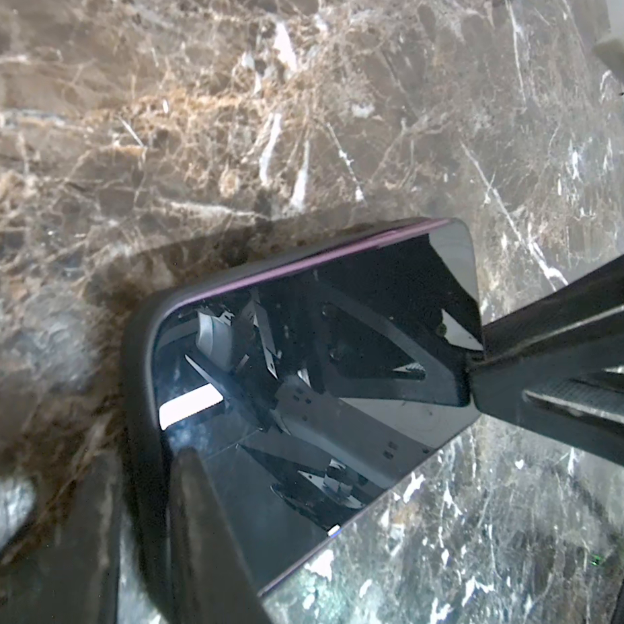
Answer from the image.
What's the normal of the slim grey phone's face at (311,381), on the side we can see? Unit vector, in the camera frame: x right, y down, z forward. [0.79, 0.07, -0.61]
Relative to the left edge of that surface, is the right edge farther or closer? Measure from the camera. Farther.
